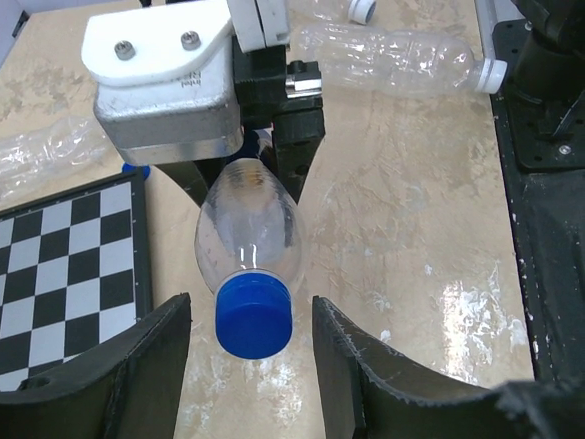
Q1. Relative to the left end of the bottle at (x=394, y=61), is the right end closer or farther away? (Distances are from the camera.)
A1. Closer.

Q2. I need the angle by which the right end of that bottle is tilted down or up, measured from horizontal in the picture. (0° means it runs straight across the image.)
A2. Down by 9 degrees.

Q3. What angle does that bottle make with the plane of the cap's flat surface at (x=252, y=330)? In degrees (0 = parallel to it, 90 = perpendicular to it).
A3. 30 degrees.

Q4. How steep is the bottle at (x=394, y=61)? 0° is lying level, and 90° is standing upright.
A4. 1 degree.

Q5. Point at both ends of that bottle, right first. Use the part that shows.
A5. (x=503, y=78) and (x=294, y=46)

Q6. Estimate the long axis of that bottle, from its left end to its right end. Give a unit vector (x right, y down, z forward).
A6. (0.89, 0.30, -0.34)

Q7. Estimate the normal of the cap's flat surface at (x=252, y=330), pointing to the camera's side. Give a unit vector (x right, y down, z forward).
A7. (0.10, 0.35, -0.93)

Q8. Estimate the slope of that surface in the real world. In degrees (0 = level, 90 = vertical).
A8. 52 degrees.

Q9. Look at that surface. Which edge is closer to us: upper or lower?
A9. Upper.

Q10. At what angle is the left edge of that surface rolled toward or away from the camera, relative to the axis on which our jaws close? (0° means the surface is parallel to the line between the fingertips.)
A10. Toward by 2 degrees.

